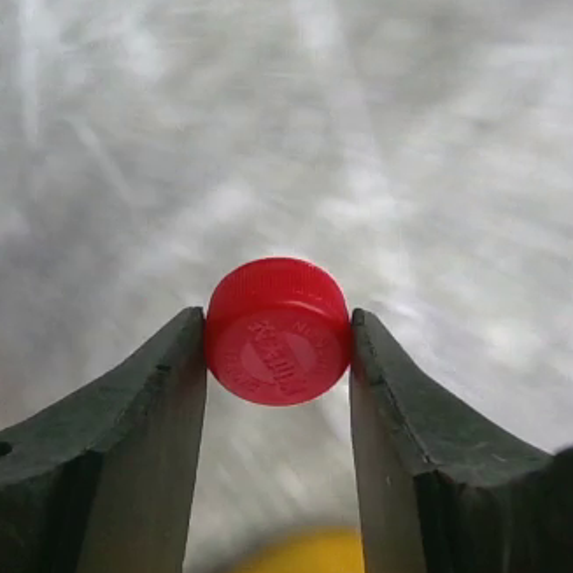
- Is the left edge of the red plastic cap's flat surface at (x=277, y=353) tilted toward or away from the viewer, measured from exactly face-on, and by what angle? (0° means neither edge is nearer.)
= 5° toward
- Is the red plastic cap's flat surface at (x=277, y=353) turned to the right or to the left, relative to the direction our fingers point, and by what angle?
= 6° right
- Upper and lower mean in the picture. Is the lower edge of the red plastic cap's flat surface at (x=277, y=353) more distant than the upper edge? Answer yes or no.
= Yes
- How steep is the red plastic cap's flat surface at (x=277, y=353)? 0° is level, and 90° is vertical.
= 9°
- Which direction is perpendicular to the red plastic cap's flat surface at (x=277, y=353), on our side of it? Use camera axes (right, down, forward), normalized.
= [0.07, 0.61, -0.79]
